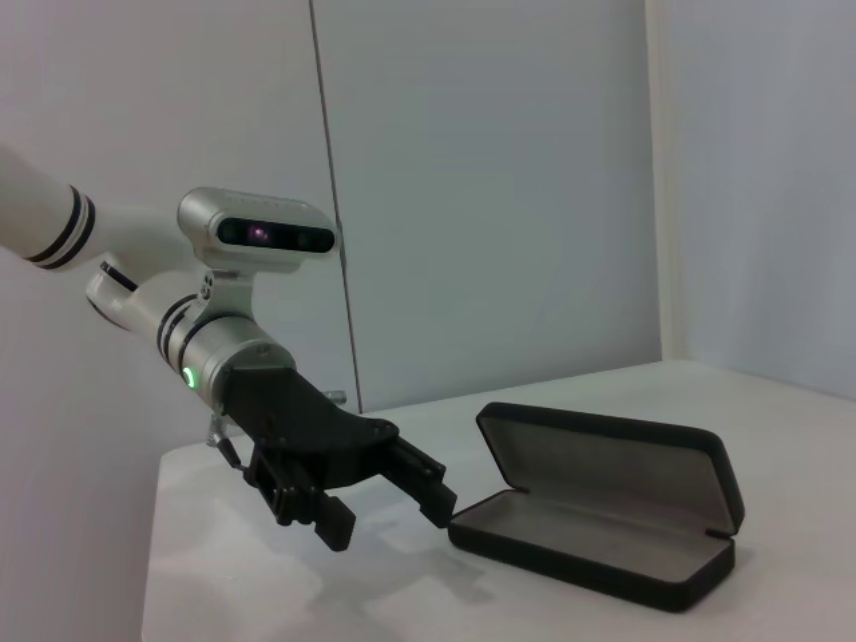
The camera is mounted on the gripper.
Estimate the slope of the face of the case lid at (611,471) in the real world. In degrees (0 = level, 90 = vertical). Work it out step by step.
Normal (right, down, forward): x=-0.62, y=0.51, z=-0.59
Up: x=-0.08, y=-0.98, z=-0.17
Result: 70°.

